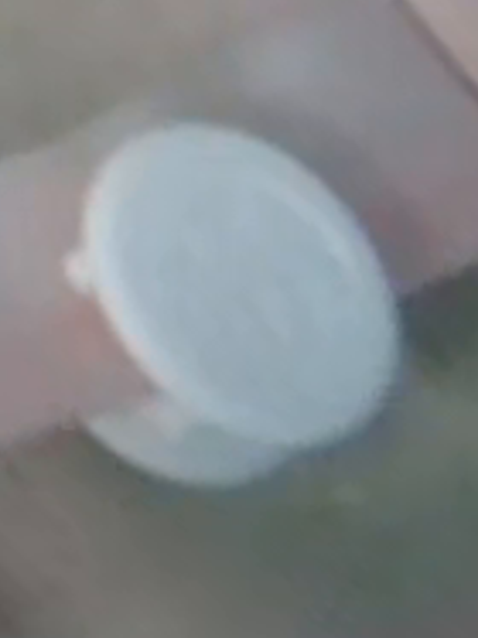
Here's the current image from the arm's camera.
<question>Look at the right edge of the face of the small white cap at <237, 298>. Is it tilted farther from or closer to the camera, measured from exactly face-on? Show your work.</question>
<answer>Normal (right, down, forward): [0.49, -0.06, -0.87]
Result: farther from the camera</answer>
